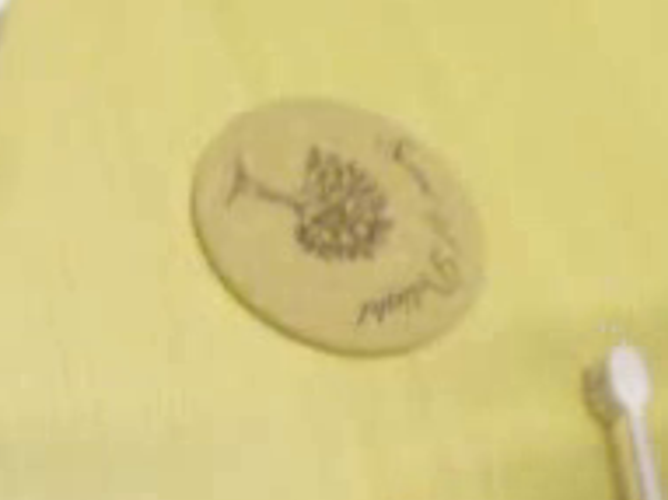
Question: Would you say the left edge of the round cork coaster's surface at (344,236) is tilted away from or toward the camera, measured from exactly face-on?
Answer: toward

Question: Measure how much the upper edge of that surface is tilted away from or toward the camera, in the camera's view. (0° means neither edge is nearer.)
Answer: 33° away

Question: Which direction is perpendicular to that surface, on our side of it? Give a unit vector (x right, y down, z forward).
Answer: x=0.37, y=-0.49, z=-0.79

